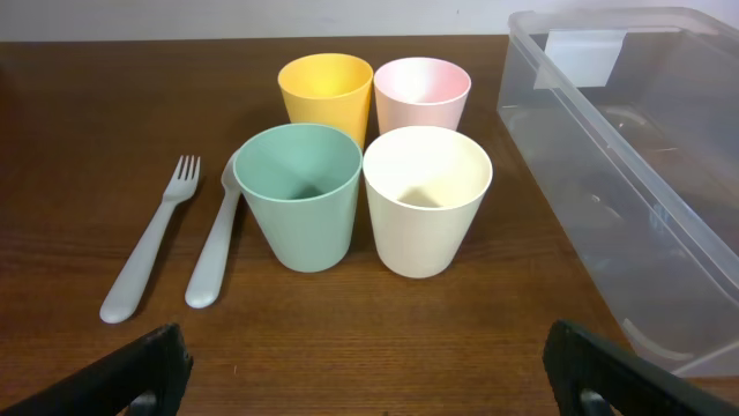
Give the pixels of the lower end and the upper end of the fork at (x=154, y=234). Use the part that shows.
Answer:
(x=108, y=323) and (x=196, y=156)
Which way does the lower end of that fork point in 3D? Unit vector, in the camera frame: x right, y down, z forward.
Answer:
[0.00, 0.70, -0.71]
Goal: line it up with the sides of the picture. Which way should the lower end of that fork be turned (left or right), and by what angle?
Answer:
Turn it 28° right
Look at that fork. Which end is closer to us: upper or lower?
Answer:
The lower end
